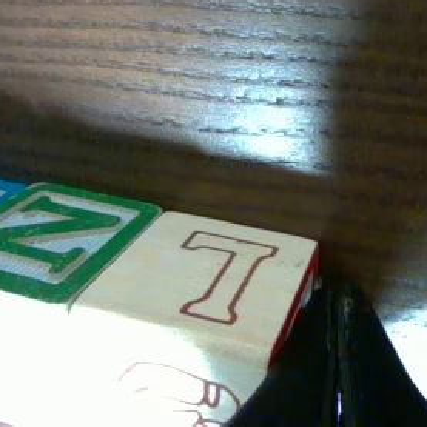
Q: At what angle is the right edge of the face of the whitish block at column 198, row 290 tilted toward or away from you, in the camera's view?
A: 2 degrees toward
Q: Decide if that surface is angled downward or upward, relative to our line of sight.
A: up
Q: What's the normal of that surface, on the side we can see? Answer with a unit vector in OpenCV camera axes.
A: x=0.00, y=-0.83, z=-0.56
